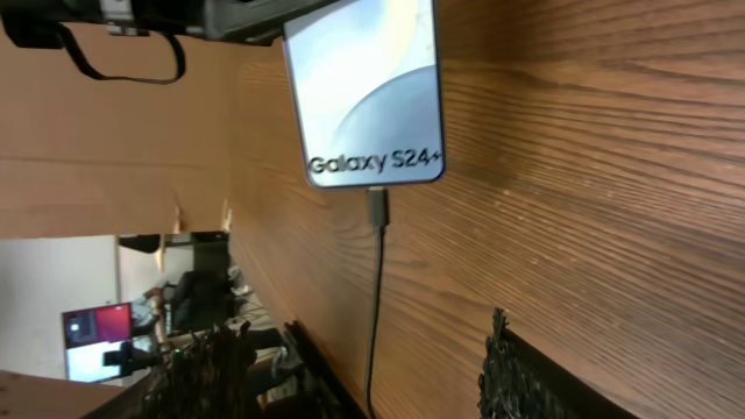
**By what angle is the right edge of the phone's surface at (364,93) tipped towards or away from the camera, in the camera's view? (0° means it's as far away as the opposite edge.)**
Towards by 16 degrees.

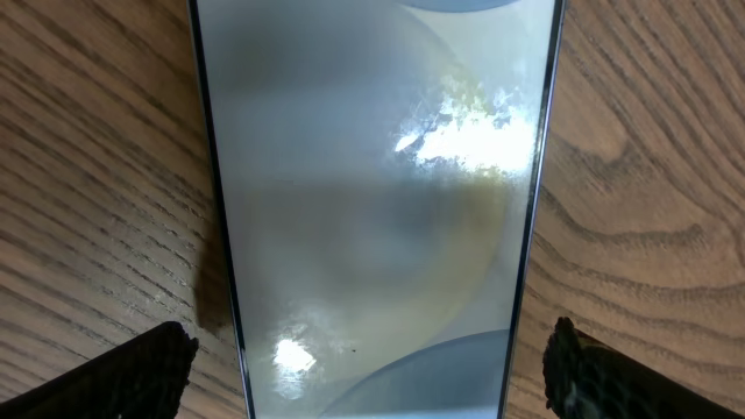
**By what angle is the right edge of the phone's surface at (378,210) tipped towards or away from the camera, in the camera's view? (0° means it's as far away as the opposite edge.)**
Away by 5 degrees.

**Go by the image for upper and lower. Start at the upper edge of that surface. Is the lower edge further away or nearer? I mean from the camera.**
Further away.

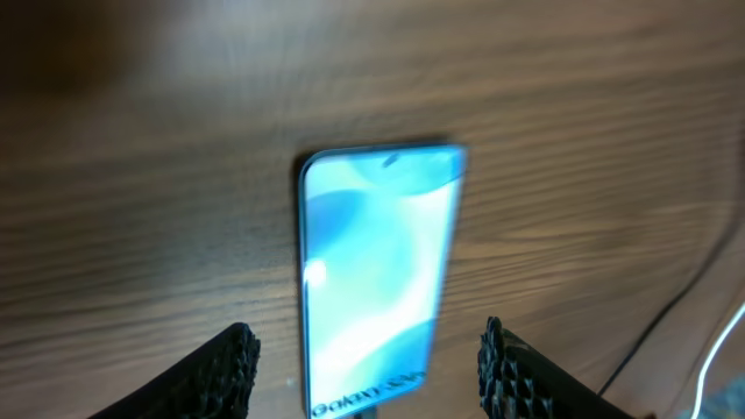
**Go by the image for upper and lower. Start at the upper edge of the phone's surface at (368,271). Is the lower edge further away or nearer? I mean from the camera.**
Further away.

